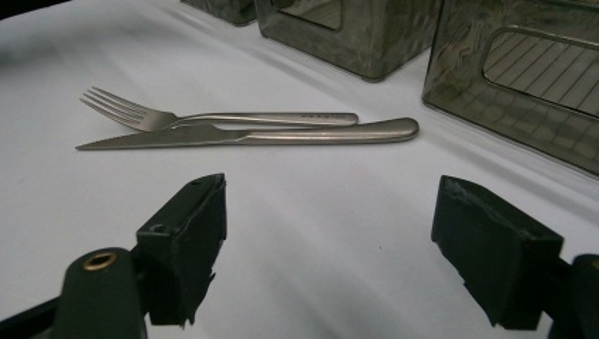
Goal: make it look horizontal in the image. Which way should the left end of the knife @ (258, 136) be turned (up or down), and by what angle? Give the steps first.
Ends: left (76, 141); right (418, 133)
Result: Turn it up by 1°
